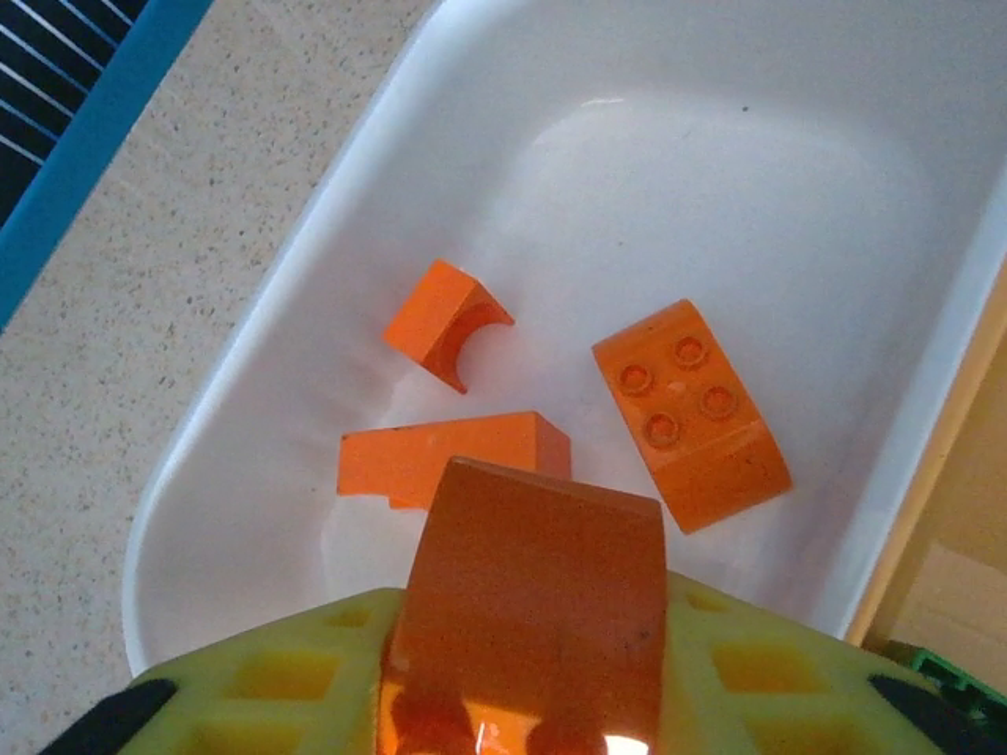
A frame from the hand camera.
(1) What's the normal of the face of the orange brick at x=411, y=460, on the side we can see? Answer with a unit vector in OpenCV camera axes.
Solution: [-0.44, -0.30, -0.85]
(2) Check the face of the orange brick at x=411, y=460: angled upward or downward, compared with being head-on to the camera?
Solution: upward
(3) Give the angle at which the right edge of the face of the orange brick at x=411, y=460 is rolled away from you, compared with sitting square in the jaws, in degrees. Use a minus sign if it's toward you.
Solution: -25
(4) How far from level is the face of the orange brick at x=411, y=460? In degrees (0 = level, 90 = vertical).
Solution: 3 degrees
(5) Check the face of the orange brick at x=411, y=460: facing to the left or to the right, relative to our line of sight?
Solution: to the left
